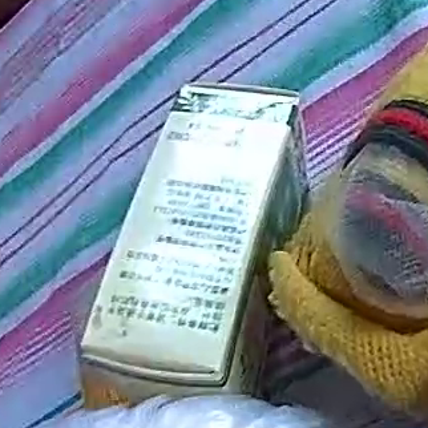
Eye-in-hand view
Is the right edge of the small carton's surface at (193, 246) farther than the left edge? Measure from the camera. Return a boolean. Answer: False
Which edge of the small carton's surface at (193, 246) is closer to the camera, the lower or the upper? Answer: Lower.
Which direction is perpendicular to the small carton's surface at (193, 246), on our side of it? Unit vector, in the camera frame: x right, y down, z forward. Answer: [-0.18, -0.55, -0.81]
